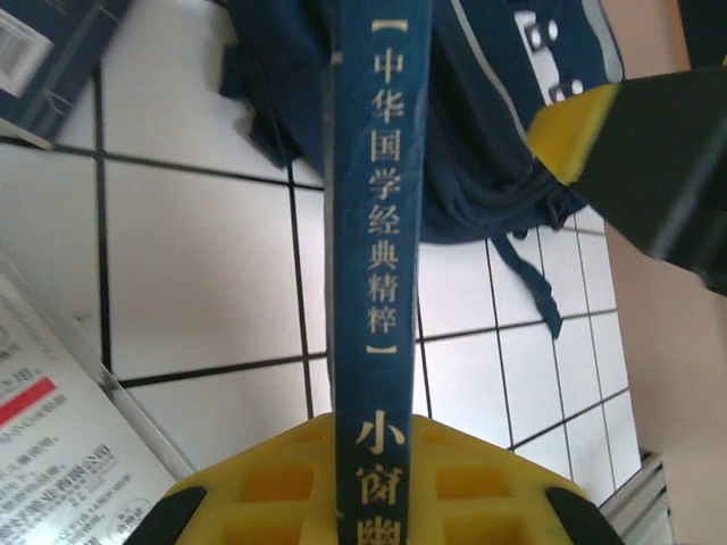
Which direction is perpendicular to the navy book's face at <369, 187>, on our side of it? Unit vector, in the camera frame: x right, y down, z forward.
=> [-0.01, 0.19, -0.98]
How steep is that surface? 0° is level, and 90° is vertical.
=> 47°
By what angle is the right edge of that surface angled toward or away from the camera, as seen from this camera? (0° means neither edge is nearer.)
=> 0°
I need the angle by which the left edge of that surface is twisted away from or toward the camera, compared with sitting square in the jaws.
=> 0°
